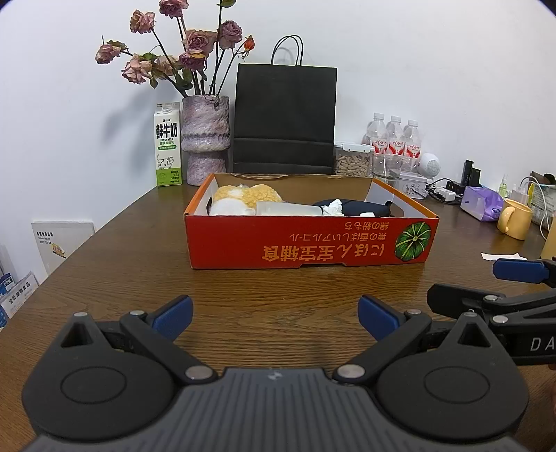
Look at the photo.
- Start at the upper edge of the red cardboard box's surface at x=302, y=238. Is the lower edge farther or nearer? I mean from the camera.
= Farther
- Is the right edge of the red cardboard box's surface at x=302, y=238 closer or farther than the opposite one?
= Farther
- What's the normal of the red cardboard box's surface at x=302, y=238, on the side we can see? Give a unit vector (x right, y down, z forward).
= [0.09, 0.45, -0.89]
